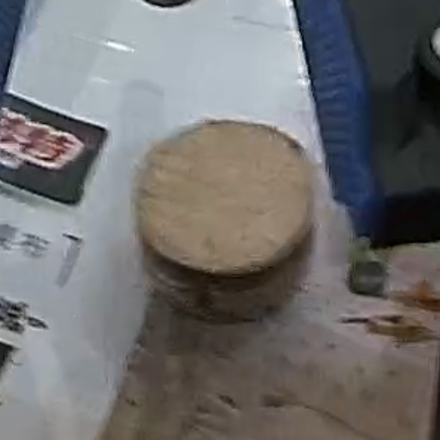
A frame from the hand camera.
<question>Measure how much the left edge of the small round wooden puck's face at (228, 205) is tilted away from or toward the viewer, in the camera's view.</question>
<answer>0°.</answer>
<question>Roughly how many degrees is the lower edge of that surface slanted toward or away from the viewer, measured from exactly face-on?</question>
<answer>Toward by 25°.</answer>
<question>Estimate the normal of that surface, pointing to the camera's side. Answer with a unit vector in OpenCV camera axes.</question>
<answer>[-0.01, -0.40, -0.92]</answer>
